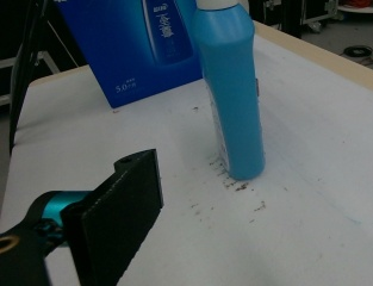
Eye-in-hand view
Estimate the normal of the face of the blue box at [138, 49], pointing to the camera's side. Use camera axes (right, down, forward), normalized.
[0.34, 0.55, -0.76]
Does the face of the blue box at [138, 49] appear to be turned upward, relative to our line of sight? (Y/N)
N
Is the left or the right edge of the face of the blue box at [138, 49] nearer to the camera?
Left.
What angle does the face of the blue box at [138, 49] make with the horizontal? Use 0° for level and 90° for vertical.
89 deg.
